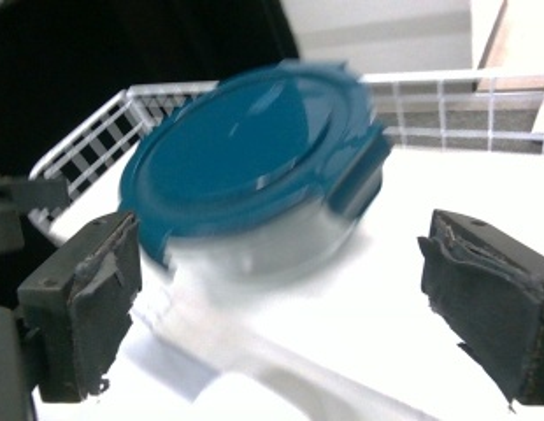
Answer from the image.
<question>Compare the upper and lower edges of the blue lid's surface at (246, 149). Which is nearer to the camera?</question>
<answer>lower</answer>
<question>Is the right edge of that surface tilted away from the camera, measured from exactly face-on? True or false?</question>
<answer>false</answer>
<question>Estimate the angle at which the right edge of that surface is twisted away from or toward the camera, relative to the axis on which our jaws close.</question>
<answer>toward by 22°</answer>
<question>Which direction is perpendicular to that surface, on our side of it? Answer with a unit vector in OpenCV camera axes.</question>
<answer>[-0.32, -0.67, -0.67]</answer>
